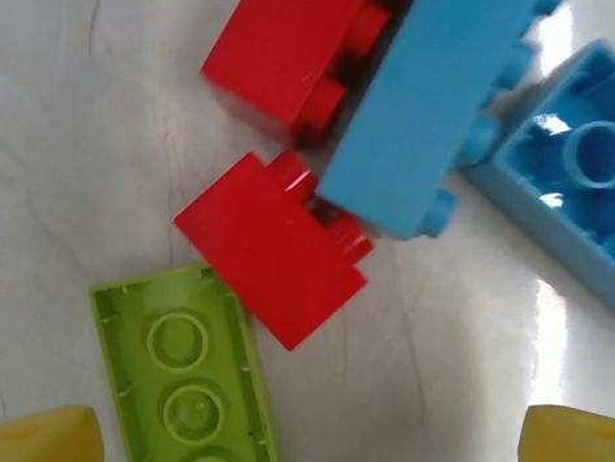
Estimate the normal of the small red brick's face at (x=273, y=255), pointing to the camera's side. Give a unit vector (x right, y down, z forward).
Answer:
[-0.01, 0.07, -1.00]
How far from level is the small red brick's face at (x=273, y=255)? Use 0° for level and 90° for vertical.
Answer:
4°
